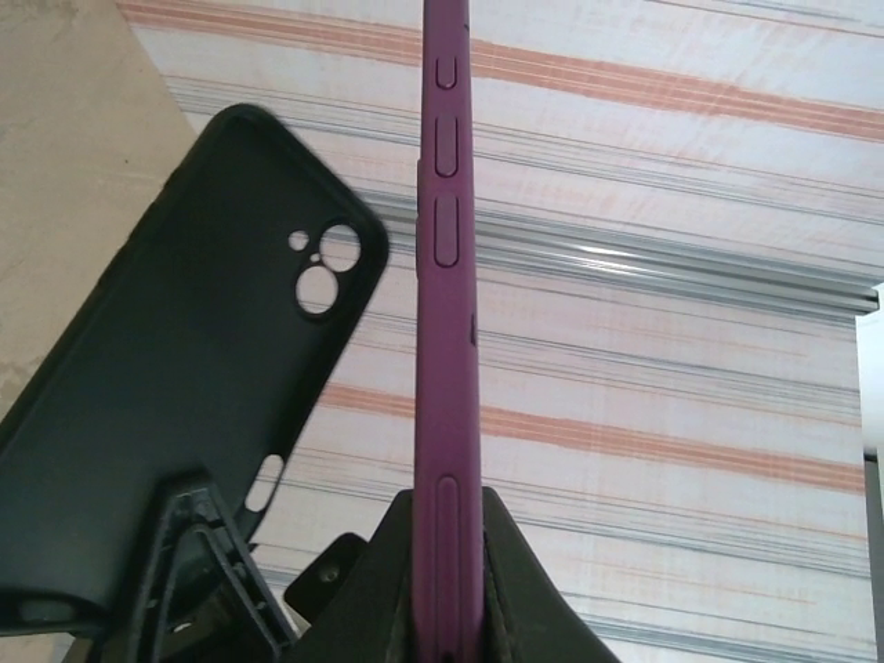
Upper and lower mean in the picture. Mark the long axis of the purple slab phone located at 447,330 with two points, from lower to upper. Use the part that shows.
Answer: 448,662 and 447,0
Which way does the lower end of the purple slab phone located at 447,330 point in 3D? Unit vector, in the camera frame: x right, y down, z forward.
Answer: x=0.00, y=0.96, z=-0.27
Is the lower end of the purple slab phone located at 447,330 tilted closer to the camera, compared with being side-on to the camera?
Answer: yes
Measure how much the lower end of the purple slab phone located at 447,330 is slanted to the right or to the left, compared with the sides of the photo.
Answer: 0°
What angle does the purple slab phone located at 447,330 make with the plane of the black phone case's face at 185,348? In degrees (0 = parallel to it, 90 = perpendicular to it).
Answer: 19°
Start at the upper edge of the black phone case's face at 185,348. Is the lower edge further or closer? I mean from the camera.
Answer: further
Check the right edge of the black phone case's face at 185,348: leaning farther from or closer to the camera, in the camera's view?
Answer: farther from the camera
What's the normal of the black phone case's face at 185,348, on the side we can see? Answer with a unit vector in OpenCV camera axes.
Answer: x=0.77, y=0.17, z=-0.62
